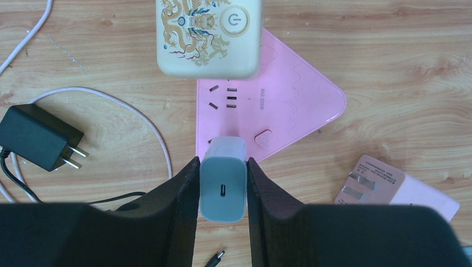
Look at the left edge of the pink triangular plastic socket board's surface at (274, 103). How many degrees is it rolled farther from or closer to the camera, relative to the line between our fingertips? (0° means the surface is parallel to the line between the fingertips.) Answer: 4° farther from the camera.
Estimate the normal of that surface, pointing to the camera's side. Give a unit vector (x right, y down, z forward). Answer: x=-0.07, y=0.19, z=-0.98
